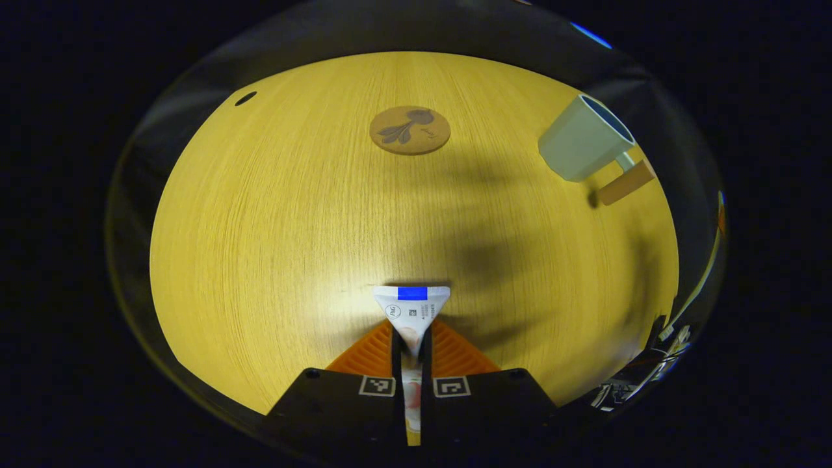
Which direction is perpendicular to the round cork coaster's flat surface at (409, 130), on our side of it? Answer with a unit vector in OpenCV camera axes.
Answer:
(0.08, -0.24, -0.97)
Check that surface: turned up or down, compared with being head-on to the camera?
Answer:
Up.
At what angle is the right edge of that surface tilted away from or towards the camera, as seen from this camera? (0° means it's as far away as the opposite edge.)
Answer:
5 deg away from the camera.
